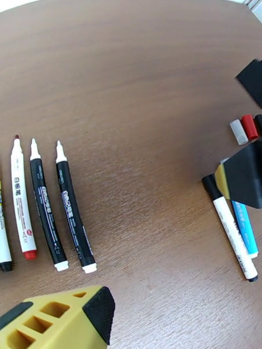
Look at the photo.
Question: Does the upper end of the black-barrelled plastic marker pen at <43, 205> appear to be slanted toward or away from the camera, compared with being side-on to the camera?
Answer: away

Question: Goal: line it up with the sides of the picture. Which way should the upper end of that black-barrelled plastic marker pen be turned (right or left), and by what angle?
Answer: turn it 13 degrees right

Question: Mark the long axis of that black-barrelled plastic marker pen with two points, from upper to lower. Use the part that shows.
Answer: <33, 138> and <63, 270>

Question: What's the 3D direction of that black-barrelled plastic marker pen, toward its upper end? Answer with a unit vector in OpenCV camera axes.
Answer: x=-0.31, y=-0.91, z=0.28

